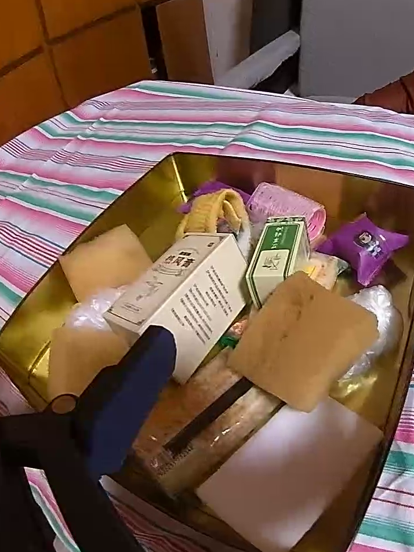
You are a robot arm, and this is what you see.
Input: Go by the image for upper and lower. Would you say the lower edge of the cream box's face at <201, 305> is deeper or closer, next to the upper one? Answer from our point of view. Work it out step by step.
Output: Normal (right, down, forward): (0.65, 0.08, -0.76)
Result: deeper
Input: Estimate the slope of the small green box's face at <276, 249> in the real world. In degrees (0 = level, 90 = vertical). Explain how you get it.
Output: Normal (right, down, forward): (-0.30, -0.75, -0.59)
Up: (-0.25, -0.64, -0.73)
Result: 10°
